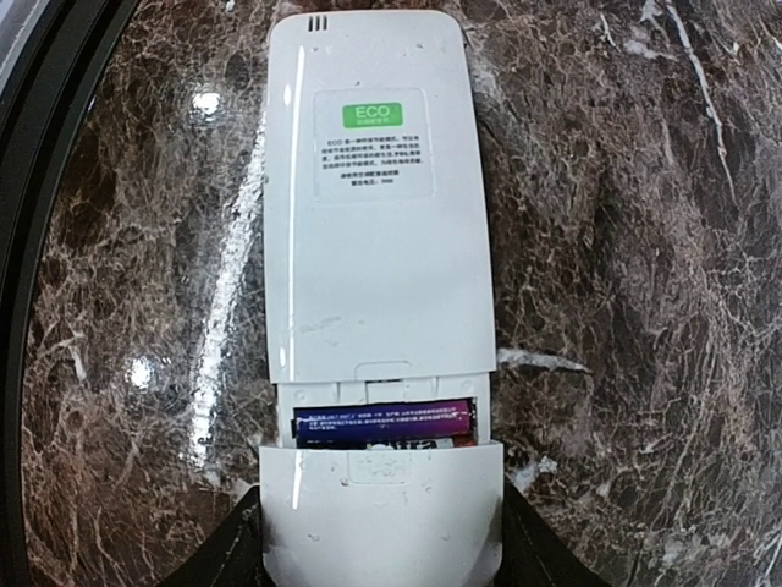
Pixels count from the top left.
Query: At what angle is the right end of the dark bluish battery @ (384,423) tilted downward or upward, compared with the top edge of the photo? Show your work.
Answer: Ends: right (474,416); left (294,427)
Result: 3° up.
